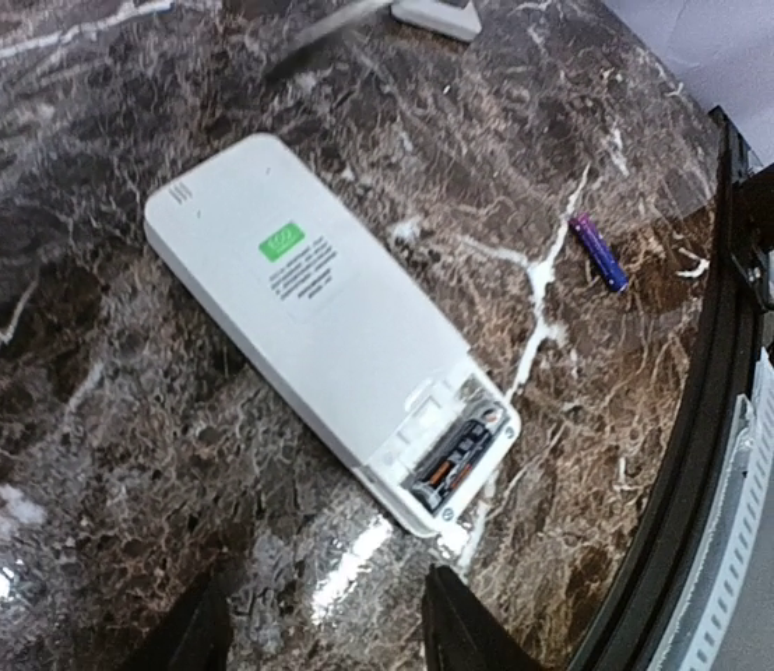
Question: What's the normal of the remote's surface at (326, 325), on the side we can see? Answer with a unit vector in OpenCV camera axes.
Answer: [0.43, -0.26, -0.87]

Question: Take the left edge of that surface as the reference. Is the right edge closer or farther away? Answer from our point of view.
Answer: farther away

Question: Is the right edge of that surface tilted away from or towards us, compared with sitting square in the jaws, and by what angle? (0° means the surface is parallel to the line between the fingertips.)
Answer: away by 18 degrees

